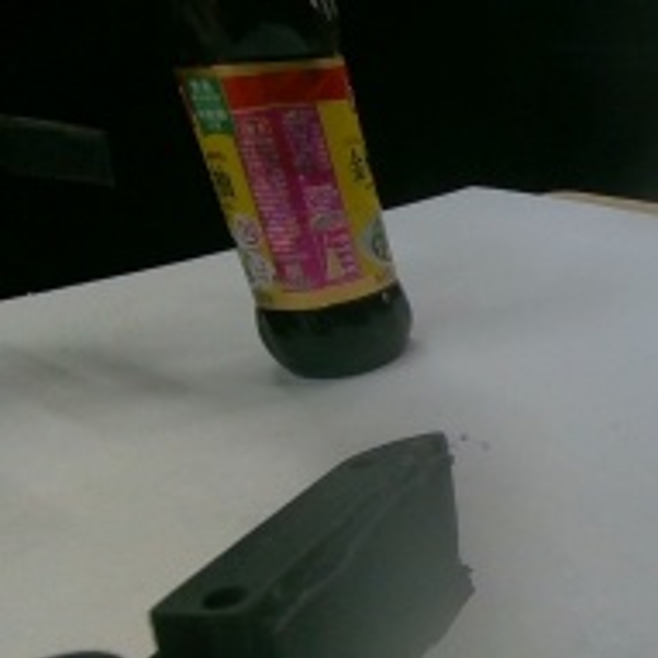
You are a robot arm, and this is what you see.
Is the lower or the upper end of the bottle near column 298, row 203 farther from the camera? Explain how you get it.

Ends: upper column 245, row 1; lower column 343, row 377
Axis, lower to upper (right, down, forward): [-0.20, -0.94, -0.29]
Result: the lower end

